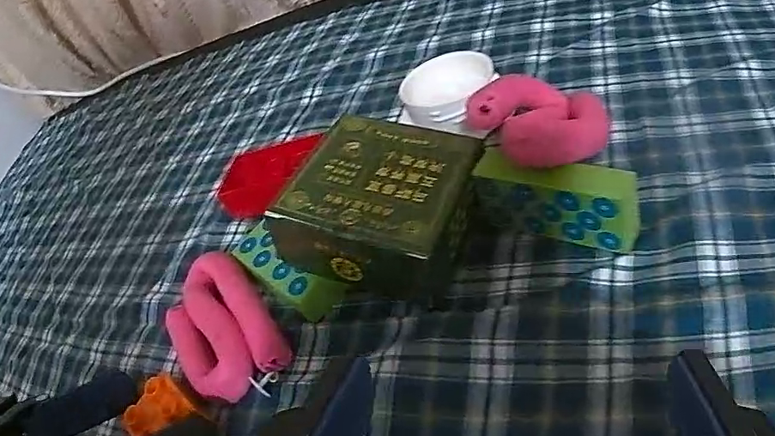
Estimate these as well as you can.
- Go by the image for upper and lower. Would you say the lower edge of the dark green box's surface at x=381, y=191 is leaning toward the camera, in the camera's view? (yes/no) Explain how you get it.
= Normal (right, down, forward): (-0.11, -0.68, -0.72)
Result: Yes
